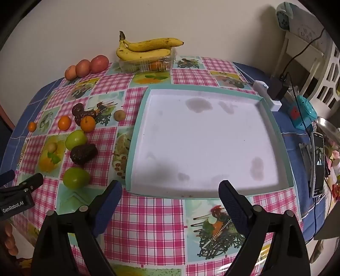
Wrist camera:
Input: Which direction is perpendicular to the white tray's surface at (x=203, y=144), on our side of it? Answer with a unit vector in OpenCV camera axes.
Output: [-0.01, -0.53, -0.85]
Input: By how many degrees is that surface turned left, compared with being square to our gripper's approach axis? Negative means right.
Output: 1
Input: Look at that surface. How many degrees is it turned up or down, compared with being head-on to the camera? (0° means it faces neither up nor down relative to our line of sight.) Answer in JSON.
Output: {"direction": "up", "degrees": 30}
